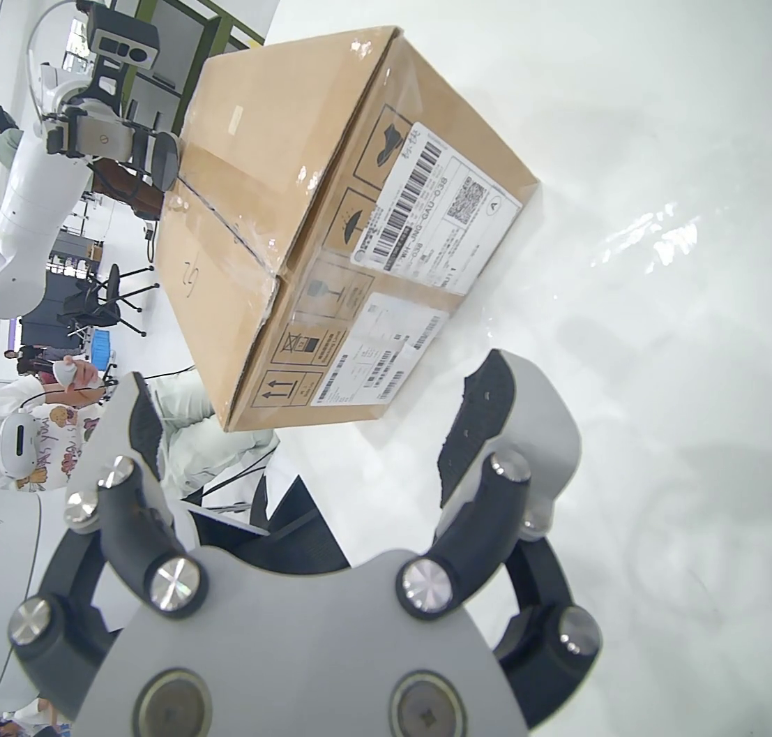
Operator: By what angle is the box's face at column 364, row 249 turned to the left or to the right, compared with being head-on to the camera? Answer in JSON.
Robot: {"direction": "right", "degrees": 35}
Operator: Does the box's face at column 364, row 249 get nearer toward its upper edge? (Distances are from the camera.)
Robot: yep
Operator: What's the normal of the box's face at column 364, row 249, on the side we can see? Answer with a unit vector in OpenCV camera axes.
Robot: (0.55, 0.63, -0.54)
